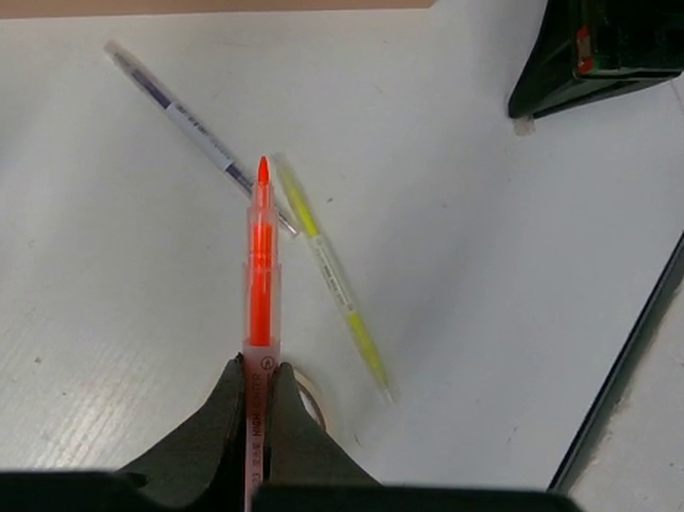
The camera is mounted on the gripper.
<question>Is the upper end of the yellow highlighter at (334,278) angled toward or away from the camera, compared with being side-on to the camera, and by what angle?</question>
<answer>Away by 2 degrees</answer>
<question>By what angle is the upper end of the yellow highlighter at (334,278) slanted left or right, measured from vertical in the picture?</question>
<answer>Left by 25 degrees</answer>
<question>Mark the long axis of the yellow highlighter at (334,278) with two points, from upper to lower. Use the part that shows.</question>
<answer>(276,155) and (392,402)</answer>
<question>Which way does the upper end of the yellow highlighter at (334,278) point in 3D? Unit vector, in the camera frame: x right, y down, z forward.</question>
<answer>(-0.43, -0.90, 0.07)</answer>
